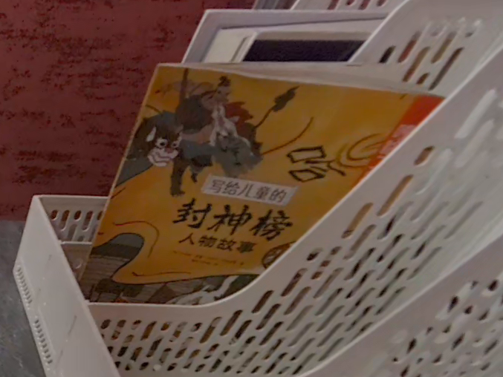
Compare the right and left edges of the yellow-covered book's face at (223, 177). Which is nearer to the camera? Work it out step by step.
Normal (right, down, forward): [0.26, 0.47, -0.84]
Result: Left.
